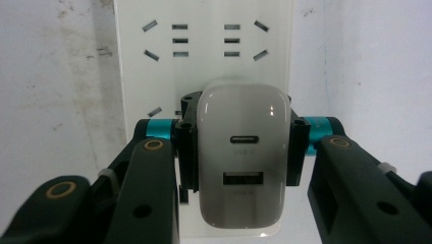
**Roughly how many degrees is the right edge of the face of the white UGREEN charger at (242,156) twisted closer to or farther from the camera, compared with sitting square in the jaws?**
closer to the camera by 1°

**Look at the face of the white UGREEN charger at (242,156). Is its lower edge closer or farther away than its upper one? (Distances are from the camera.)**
farther away

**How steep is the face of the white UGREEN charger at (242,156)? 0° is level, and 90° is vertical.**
2°

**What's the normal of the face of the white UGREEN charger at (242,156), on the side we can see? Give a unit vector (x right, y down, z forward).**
[-0.01, 0.21, -0.98]

